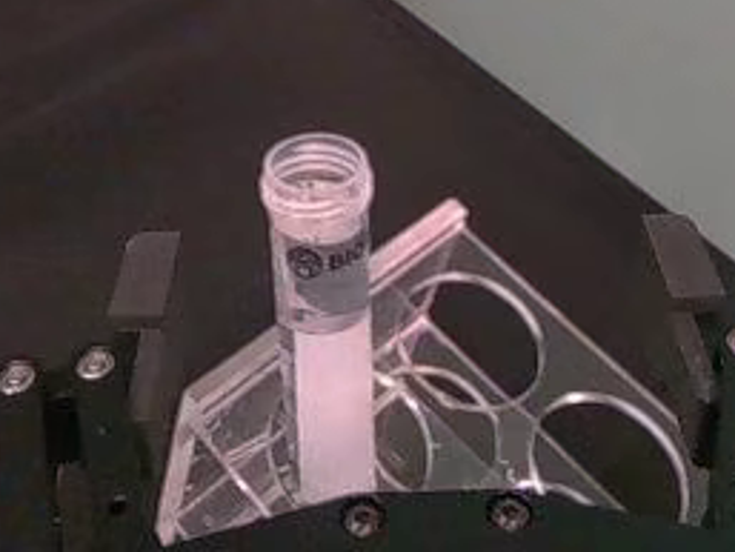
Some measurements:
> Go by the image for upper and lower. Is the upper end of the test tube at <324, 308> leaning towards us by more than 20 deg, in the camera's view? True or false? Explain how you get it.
Ends: upper <312, 134>; lower <339, 501>
Axis, lower to upper (right, down, forward): [-0.05, -0.81, -0.59]
Result: True
